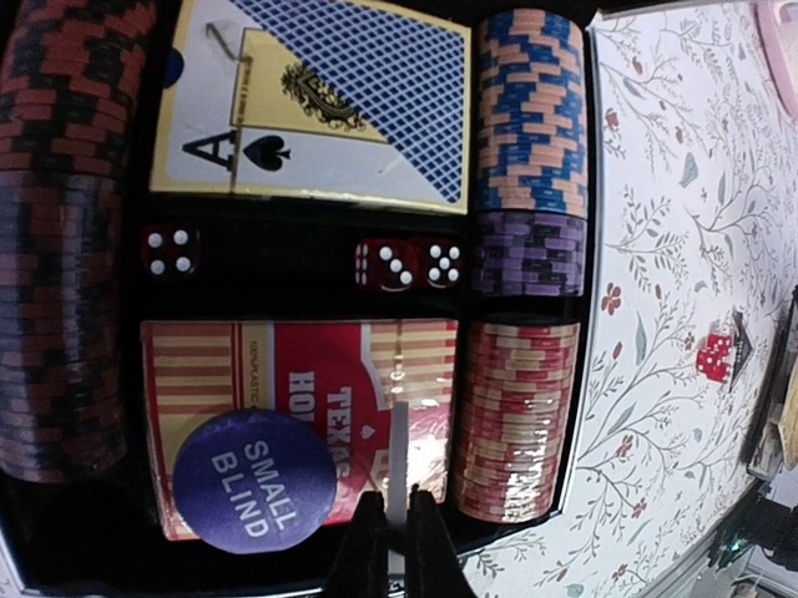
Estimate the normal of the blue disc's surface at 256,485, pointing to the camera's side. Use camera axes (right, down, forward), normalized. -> x=0.42, y=0.10, z=-0.90
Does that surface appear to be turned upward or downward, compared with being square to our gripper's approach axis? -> Upward.
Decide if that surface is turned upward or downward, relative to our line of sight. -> Downward.
